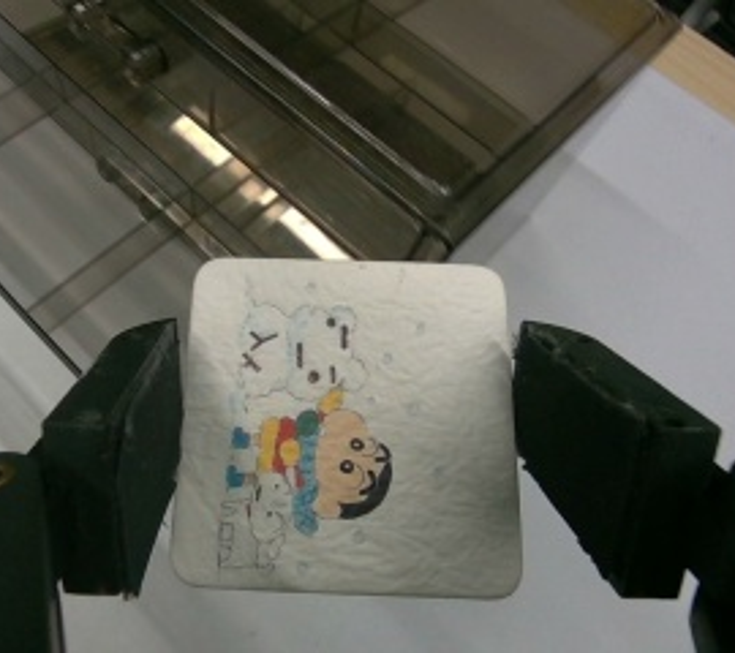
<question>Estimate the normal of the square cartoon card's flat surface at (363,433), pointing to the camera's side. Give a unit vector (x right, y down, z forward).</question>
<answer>[0.07, -0.27, -0.96]</answer>
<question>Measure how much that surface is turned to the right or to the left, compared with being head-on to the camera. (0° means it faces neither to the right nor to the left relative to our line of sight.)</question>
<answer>4 deg to the right</answer>
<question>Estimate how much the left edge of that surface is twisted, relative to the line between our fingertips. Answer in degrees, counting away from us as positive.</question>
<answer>3</answer>
